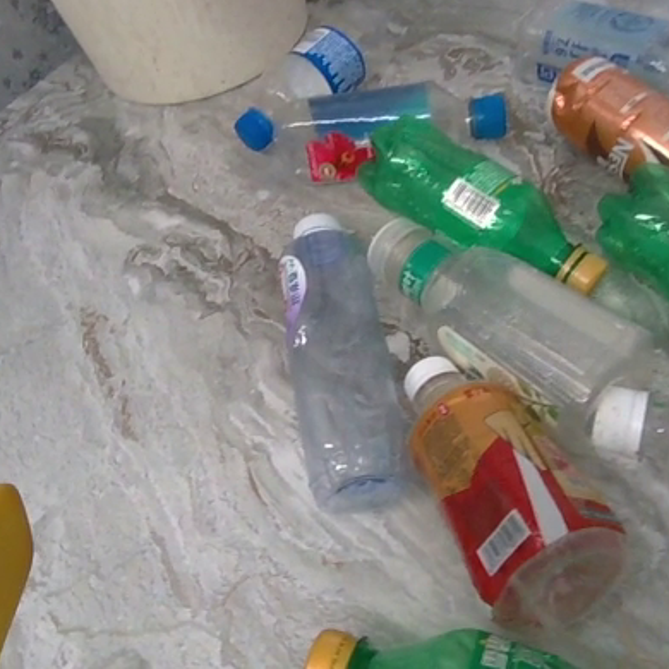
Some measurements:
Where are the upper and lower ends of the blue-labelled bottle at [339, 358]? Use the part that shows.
[316, 214] and [364, 509]
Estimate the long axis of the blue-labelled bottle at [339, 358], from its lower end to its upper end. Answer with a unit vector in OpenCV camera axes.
x=-0.13, y=-0.79, z=0.59
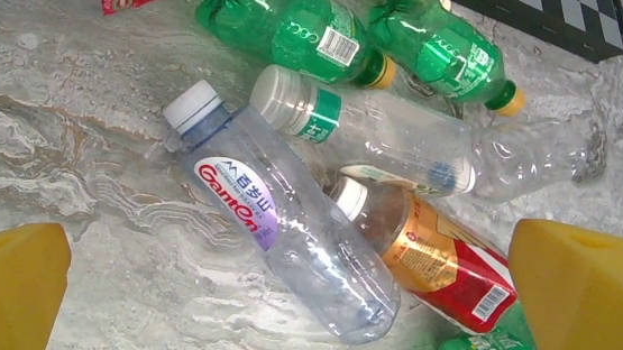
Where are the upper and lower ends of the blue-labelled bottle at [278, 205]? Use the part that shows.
[179, 96] and [390, 328]
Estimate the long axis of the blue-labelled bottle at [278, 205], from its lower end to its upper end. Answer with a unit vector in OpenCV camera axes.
x=-0.63, y=-0.71, z=-0.31
